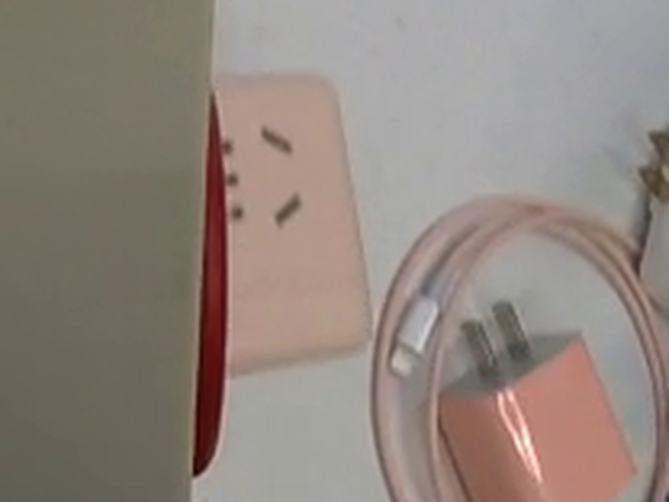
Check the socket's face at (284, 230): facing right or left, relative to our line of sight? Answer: right
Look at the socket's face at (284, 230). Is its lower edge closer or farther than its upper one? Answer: closer
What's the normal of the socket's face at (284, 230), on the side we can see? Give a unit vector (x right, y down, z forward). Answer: [0.64, -0.14, -0.75]
